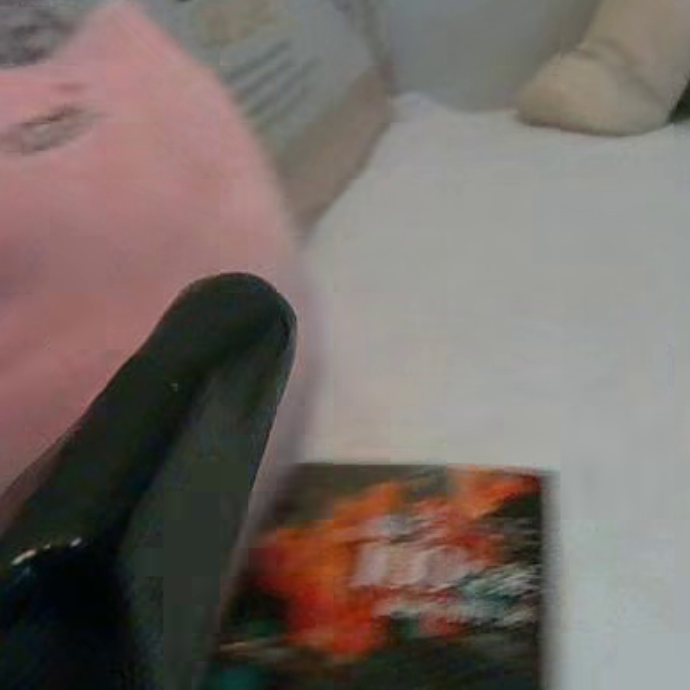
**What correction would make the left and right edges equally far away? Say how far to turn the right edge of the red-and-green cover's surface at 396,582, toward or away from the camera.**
turn it 5 degrees away from the camera

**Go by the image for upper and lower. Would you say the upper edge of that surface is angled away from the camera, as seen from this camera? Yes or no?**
yes

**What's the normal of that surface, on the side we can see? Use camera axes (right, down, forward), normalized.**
(-0.09, -0.85, -0.52)

